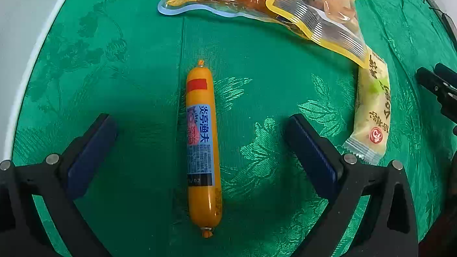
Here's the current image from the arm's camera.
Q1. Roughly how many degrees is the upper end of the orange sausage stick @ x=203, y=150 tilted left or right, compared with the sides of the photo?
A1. 3° left

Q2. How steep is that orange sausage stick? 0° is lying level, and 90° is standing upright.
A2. 1°

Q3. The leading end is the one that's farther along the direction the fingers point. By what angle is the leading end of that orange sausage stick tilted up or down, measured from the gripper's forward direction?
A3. 41° up

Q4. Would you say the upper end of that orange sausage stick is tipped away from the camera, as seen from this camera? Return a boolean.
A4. true

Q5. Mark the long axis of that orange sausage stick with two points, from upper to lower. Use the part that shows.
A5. x=198, y=59 and x=207, y=237

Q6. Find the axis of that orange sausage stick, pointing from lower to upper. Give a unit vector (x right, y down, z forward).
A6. (-0.10, -0.97, 0.22)

